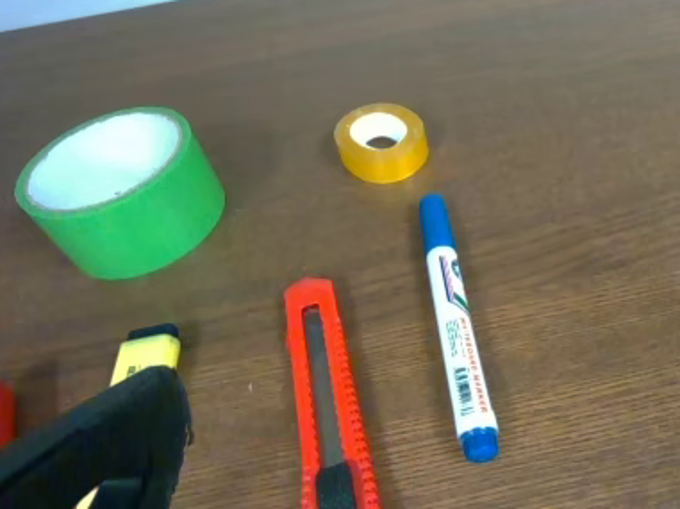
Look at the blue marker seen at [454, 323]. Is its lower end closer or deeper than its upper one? closer
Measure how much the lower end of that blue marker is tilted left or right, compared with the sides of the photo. right by 12 degrees
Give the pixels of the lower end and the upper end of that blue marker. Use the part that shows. [483, 462] and [428, 195]
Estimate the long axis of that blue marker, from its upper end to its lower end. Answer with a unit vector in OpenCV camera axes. (0.03, 0.72, -0.69)
